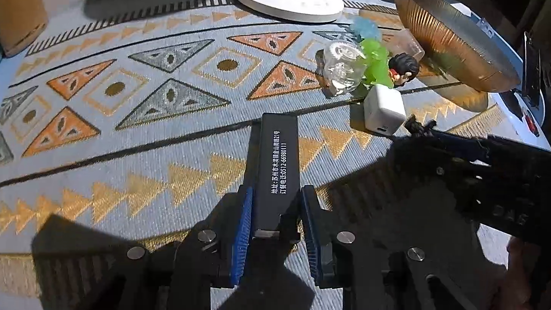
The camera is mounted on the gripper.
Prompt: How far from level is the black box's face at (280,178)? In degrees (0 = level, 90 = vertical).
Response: 4 degrees

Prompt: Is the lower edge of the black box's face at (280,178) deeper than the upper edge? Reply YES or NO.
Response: NO

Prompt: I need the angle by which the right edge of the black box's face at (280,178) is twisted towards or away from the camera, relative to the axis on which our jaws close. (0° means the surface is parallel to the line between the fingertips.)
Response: away by 5 degrees

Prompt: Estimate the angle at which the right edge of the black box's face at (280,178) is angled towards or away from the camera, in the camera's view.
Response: away by 8 degrees

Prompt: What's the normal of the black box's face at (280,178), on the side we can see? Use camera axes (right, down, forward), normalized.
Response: (0.10, -0.52, -0.85)

